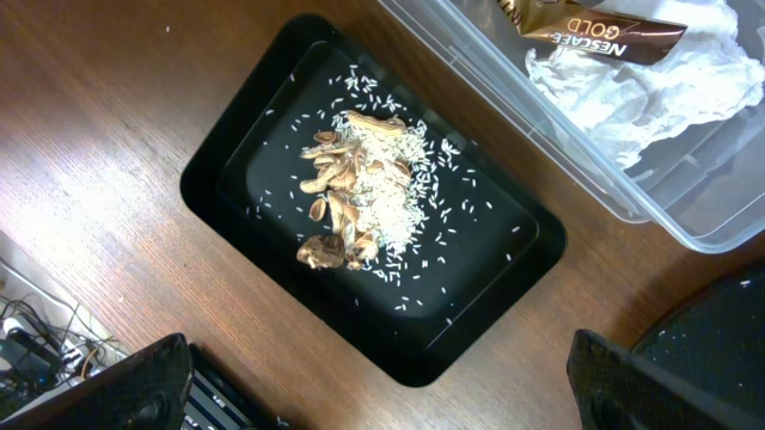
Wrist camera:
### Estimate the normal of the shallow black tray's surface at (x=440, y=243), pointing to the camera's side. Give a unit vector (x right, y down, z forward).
x=-0.12, y=0.19, z=-0.98

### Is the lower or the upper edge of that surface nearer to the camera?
the upper edge

